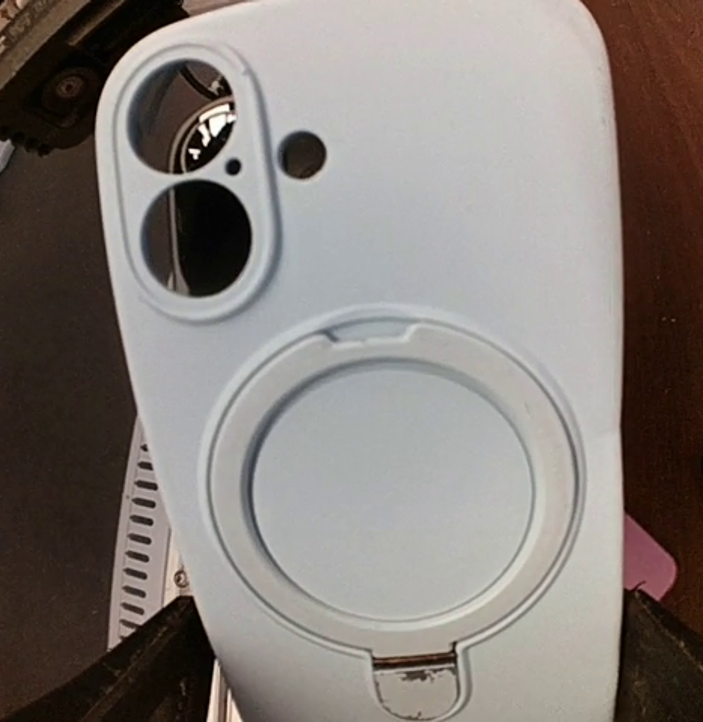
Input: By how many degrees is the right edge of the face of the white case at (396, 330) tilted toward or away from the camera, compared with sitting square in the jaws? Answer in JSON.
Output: {"direction": "toward", "degrees": 1}
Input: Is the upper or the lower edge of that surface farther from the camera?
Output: The lower edge
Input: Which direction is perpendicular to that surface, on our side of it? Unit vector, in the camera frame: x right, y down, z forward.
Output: [-0.12, 0.21, -0.97]
